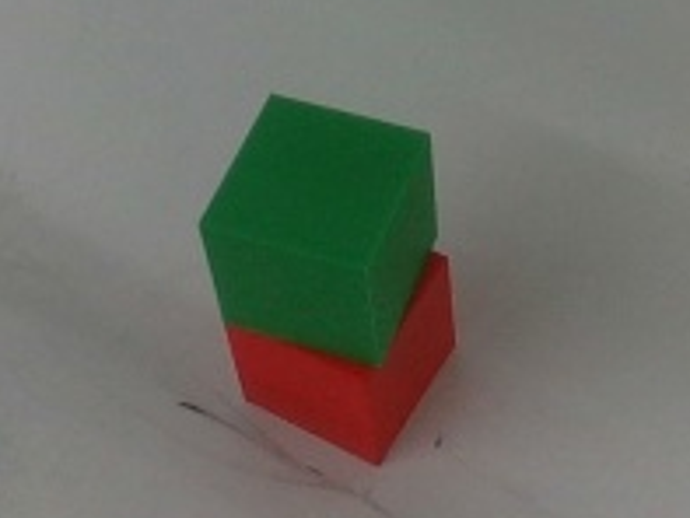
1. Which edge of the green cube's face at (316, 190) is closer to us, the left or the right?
Right
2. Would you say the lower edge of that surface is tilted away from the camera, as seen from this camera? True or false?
False
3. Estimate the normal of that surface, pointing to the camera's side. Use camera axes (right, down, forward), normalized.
x=-0.10, y=-0.55, z=-0.83
